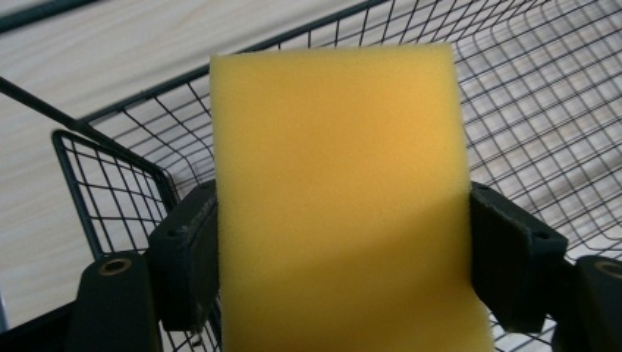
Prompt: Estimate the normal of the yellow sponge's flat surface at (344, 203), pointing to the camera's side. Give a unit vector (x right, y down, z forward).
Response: [0.05, -0.05, -1.00]

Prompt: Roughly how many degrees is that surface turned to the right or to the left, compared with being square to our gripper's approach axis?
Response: Right by 3°.

